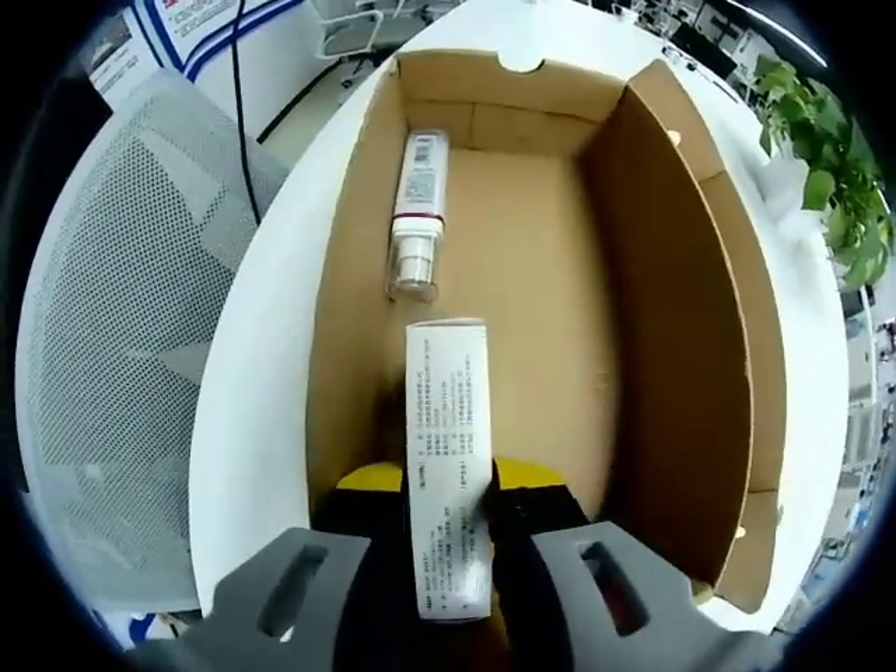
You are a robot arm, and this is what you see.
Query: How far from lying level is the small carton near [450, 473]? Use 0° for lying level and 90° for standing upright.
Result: 4 deg
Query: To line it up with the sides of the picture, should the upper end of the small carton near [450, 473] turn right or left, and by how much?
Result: turn it right by 1 deg
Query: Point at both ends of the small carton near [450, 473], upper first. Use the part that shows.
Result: [448, 320] and [453, 622]
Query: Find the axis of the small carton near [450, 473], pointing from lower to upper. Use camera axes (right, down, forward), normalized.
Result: (-0.01, -0.96, 0.30)
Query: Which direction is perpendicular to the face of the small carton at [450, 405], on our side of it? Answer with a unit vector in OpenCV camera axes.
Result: (0.04, -0.26, -0.96)
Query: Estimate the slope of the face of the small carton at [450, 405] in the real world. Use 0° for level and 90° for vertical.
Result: 3 deg
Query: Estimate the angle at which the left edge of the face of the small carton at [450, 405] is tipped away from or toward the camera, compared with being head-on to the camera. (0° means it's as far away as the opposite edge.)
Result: toward the camera by 3 deg
